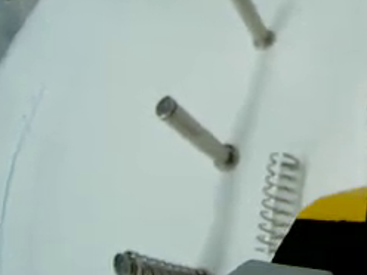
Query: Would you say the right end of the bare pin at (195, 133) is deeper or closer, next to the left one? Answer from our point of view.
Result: deeper
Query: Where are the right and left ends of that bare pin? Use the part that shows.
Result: (234, 164) and (159, 100)
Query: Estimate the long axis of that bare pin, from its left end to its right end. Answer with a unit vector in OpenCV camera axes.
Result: x=0.59, y=0.44, z=0.68
